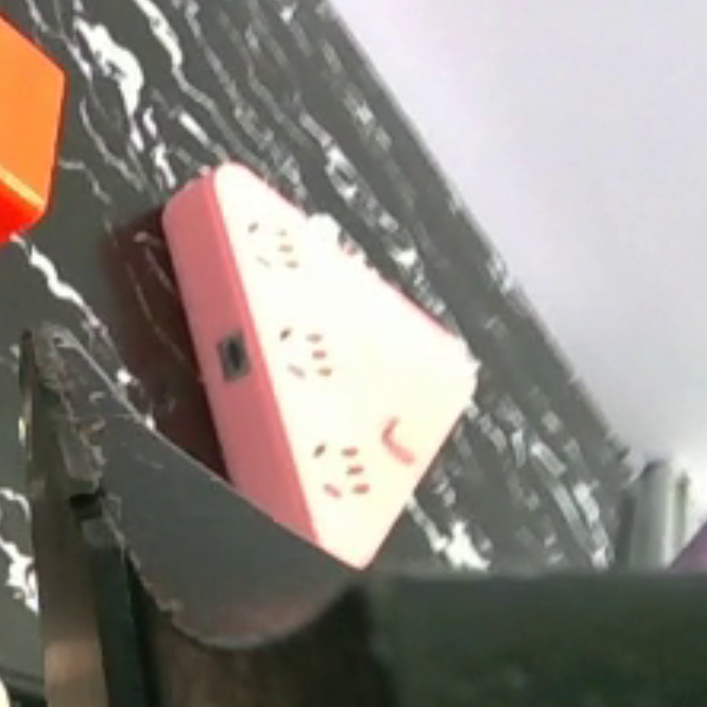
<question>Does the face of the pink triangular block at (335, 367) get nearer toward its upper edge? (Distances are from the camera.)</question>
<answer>No</answer>
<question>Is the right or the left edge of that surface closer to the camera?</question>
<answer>Left</answer>
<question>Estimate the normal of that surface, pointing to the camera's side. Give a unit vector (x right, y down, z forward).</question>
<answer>x=0.70, y=-0.41, z=-0.59</answer>
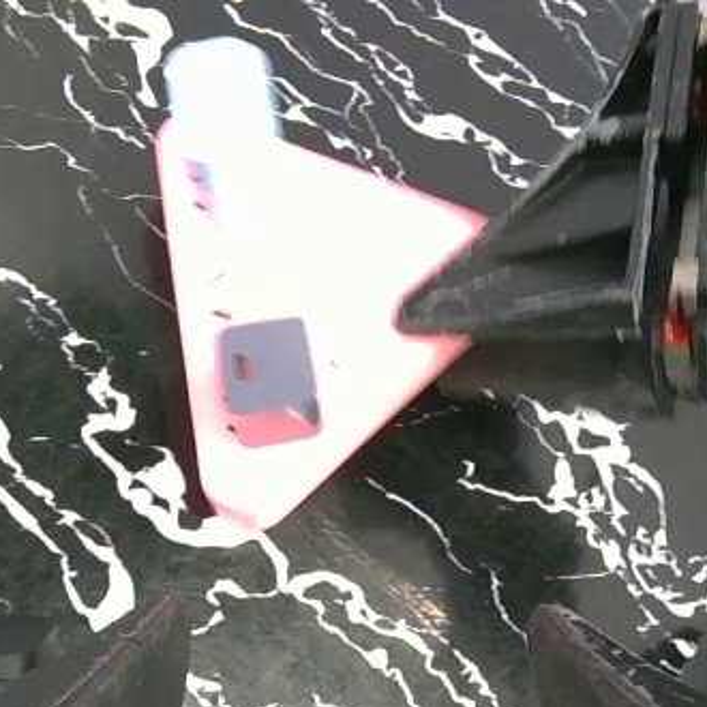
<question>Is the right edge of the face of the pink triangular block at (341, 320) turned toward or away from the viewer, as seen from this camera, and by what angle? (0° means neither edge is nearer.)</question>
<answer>7° away</answer>
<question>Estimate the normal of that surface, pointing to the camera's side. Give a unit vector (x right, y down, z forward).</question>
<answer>x=0.12, y=-0.39, z=-0.91</answer>
